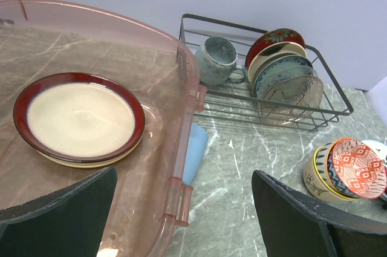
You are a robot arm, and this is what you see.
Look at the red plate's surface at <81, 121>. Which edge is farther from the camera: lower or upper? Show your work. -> Normal (right, down, forward): (0.34, -0.62, -0.70)
Result: upper
